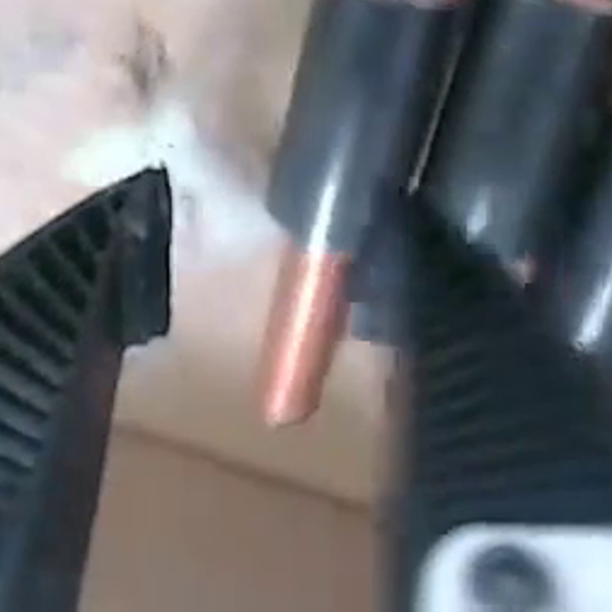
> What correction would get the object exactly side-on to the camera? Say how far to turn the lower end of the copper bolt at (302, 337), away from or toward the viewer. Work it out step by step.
Ends: lower (282, 428); upper (321, 250)
Axis, upper to lower (right, down, forward): [-0.18, 0.80, 0.57]
Result: Turn it toward the viewer by 37 degrees.
